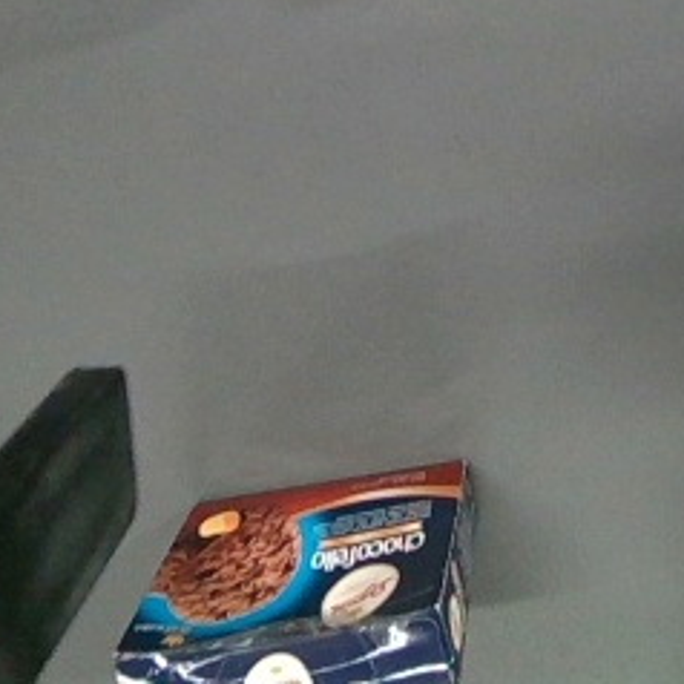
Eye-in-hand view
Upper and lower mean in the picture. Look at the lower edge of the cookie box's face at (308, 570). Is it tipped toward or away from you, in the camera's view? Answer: Toward.
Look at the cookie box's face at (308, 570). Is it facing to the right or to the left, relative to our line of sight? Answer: Left.
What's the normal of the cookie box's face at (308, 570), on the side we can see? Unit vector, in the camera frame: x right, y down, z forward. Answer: [-0.20, -0.89, -0.42]
